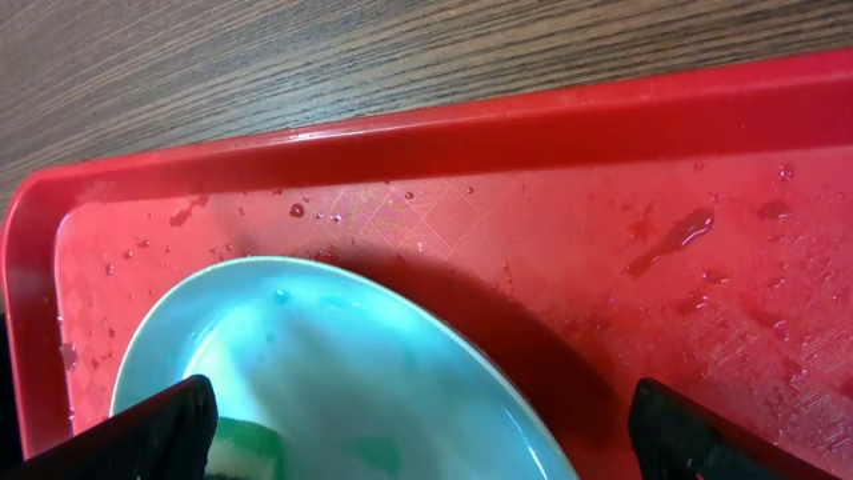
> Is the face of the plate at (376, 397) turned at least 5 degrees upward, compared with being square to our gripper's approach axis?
Yes
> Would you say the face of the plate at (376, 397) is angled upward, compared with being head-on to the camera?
No
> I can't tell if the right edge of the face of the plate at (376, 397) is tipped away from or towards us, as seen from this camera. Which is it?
Towards
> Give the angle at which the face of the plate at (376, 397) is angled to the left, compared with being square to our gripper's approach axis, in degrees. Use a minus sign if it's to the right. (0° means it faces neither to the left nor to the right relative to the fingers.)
24
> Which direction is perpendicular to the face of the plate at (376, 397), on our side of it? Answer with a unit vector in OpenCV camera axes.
[-0.39, 0.10, -0.91]
